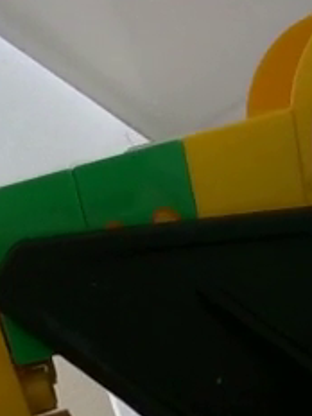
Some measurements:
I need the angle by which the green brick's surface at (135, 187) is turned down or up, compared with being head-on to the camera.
down by 2°
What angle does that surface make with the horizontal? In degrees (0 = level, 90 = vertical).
69°
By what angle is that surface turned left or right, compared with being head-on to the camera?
right by 2°
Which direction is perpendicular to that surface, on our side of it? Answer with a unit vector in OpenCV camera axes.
x=0.07, y=0.06, z=-1.00
